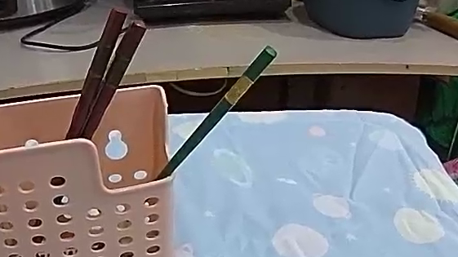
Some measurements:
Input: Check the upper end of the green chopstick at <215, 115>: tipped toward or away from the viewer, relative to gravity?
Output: toward the viewer
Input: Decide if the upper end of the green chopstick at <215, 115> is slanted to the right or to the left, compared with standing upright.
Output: to the right
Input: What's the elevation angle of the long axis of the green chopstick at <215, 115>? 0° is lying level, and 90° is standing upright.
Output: 55 degrees
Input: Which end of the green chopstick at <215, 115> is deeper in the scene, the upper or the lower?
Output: the lower end
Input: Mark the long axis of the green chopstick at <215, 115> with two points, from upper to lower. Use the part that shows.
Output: <273, 48> and <157, 182>
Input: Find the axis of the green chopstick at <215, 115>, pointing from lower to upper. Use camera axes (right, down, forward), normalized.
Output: x=0.56, y=-0.60, z=-0.57
